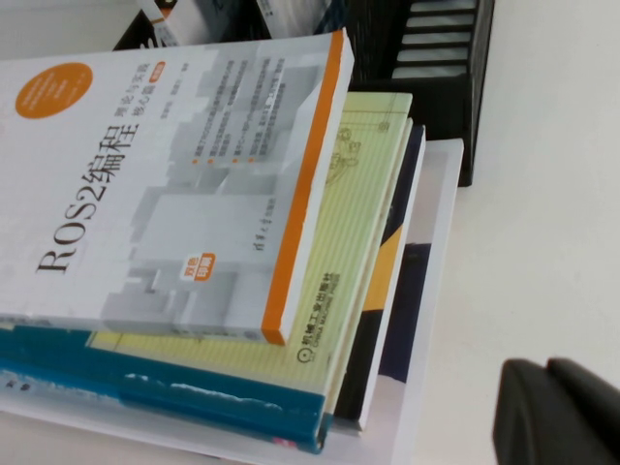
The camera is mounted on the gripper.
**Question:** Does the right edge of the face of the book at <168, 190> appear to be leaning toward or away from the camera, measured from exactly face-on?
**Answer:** Toward the camera.

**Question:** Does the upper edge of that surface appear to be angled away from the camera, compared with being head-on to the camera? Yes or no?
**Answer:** Yes.

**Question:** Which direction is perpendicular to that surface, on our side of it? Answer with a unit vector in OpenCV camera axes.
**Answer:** [-0.20, -0.58, -0.79]

